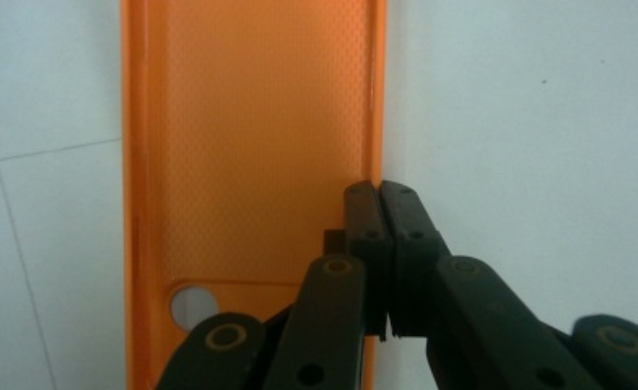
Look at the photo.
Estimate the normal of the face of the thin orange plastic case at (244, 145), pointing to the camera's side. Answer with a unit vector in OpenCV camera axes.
x=-0.09, y=0.11, z=-0.99
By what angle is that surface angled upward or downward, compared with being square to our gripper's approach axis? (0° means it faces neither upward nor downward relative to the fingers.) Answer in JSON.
{"direction": "up", "degrees": 11}
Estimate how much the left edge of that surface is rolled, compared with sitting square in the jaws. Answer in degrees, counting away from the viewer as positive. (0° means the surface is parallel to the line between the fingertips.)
1
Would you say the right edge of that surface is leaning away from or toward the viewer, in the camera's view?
Toward.
